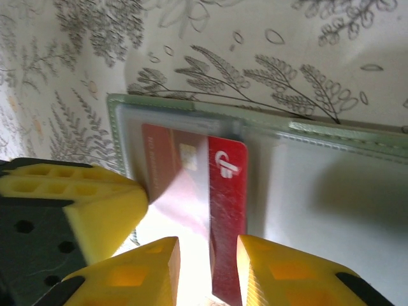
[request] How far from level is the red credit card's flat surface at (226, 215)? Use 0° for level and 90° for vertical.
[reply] 2 deg
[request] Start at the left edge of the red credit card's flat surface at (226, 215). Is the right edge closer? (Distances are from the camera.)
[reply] yes
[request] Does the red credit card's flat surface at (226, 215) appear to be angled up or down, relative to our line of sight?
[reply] down
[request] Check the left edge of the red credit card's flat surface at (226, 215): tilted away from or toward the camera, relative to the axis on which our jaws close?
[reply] away
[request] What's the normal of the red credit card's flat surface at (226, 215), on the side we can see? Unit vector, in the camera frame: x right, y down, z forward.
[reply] [-0.59, 0.32, -0.74]
